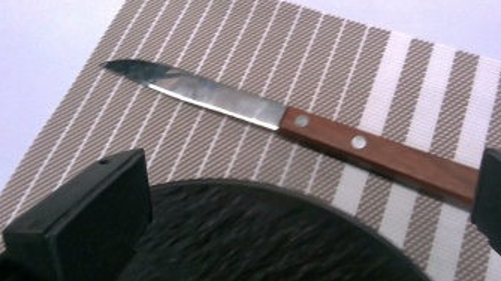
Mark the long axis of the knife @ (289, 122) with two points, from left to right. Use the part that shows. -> (105, 56) and (477, 190)
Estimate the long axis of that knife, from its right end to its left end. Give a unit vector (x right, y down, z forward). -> x=-0.87, y=-0.34, z=0.36
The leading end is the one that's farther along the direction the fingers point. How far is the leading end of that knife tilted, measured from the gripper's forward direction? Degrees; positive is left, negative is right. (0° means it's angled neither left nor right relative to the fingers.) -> 67
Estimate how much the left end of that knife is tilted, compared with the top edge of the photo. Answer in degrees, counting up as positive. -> 20
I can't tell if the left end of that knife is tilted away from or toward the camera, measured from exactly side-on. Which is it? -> Away.
